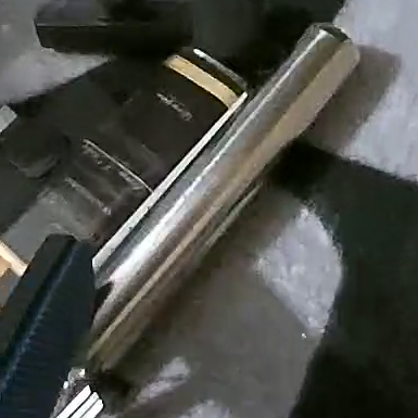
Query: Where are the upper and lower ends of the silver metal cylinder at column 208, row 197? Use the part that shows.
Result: column 342, row 32 and column 75, row 359
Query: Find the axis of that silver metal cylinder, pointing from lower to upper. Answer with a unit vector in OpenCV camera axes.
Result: x=0.60, y=-0.74, z=0.30
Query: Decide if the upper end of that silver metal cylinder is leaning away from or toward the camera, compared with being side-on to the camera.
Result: Away
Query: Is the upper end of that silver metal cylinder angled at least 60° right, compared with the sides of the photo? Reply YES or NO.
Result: NO
